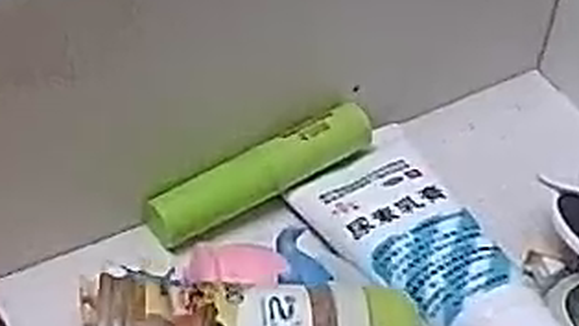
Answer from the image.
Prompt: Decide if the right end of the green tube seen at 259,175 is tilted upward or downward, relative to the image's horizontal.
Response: upward

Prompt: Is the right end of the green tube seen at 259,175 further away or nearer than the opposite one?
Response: further away

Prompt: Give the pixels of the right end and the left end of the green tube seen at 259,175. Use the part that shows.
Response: 368,119 and 150,229

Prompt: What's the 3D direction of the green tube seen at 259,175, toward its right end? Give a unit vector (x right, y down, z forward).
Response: x=0.80, y=-0.41, z=0.44

